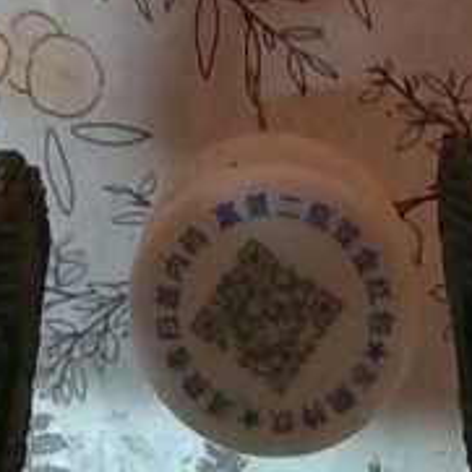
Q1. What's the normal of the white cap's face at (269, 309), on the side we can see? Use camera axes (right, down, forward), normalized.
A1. [-0.05, 0.40, -0.92]

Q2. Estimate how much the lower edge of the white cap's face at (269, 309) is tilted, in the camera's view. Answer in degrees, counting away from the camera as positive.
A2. 27

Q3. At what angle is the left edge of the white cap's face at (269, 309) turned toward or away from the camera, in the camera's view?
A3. Away from the camera by 1 deg.

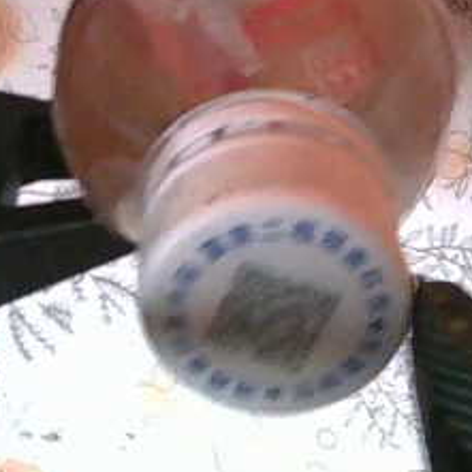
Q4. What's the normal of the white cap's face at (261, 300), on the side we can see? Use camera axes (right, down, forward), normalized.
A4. [0.07, 0.58, -0.81]

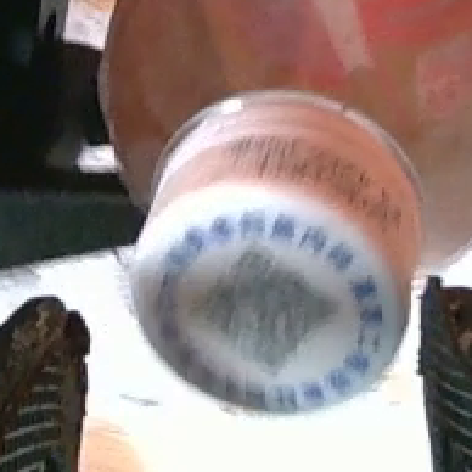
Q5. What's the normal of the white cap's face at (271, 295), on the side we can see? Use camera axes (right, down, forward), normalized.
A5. [-0.18, 0.51, -0.84]

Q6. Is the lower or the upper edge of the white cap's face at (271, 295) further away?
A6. The lower edge.

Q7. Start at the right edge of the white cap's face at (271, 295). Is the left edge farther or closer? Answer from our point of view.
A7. Farther.

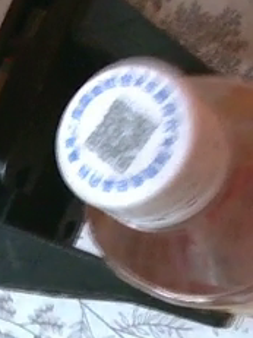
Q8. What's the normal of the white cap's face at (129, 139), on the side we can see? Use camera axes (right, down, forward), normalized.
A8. [-0.35, -0.23, -0.91]

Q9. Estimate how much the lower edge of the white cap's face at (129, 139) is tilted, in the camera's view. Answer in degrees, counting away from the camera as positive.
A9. -17

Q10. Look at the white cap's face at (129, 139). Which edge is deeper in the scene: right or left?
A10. The left edge.

